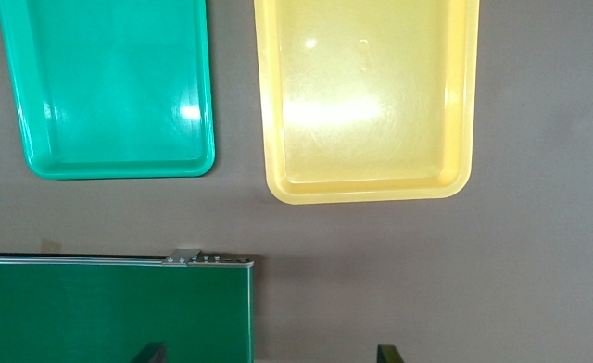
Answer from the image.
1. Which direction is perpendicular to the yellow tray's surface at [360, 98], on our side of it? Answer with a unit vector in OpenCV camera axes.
x=-0.03, y=0.09, z=-1.00
